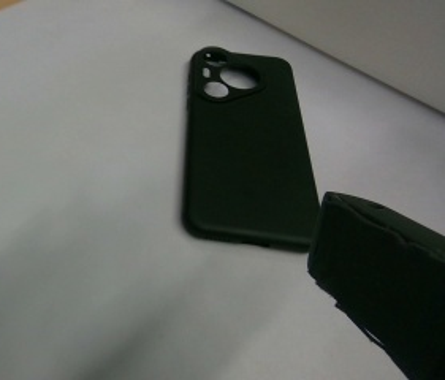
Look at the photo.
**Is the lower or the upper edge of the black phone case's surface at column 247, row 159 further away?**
Upper.

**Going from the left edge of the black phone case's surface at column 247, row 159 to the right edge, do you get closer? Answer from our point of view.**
No.

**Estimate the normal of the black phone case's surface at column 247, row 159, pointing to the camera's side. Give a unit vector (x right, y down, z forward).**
(0.27, -0.54, -0.80)

